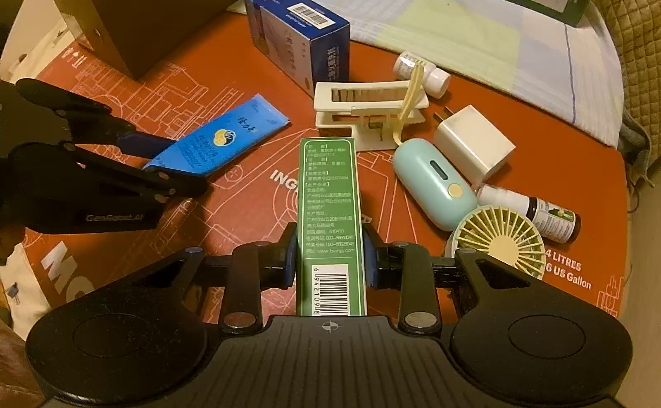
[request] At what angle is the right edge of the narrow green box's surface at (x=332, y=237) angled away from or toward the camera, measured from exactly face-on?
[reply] 4 deg toward the camera
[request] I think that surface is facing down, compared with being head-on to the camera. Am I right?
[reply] No
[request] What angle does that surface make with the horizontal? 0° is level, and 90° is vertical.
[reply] 7 deg
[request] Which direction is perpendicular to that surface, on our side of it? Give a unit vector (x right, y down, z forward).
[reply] x=-0.07, y=-0.50, z=-0.86
